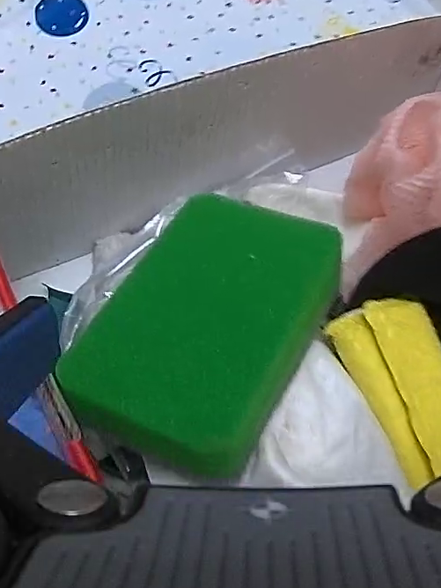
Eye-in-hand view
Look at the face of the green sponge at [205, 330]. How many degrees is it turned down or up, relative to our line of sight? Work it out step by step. Normal (right, down, forward): (-0.03, -0.63, -0.78)
Result: 36° up
